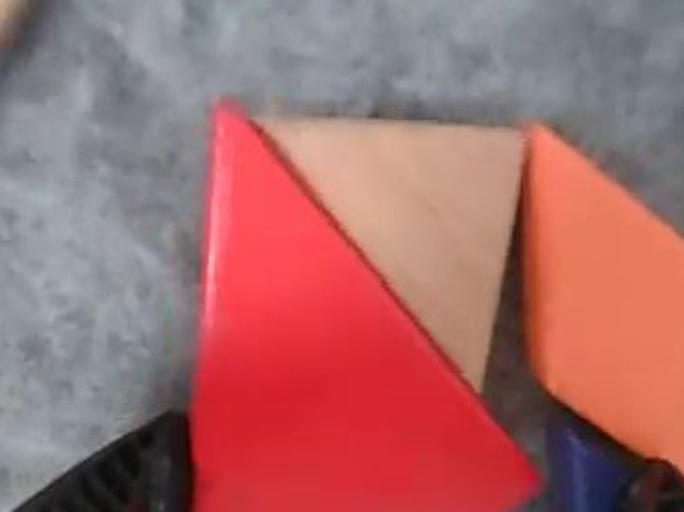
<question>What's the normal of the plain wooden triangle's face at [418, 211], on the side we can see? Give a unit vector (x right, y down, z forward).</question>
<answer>[0.09, 0.23, -0.97]</answer>
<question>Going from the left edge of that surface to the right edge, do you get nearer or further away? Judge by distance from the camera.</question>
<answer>further away</answer>
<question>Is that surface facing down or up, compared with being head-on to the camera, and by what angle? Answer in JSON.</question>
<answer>{"direction": "down", "degrees": 11}</answer>
